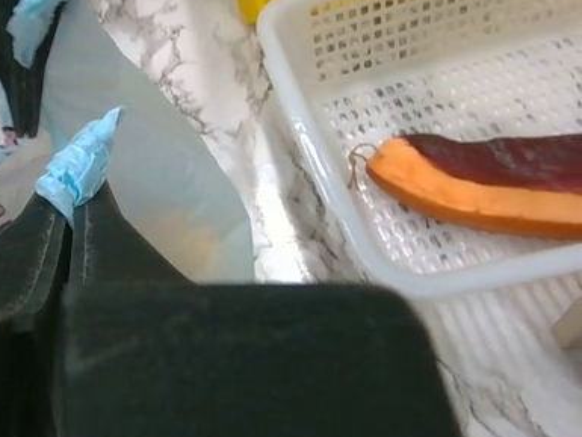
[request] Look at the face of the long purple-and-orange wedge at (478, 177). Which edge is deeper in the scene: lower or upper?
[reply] upper
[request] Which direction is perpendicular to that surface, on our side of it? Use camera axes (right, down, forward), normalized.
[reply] (0.03, -0.56, -0.83)
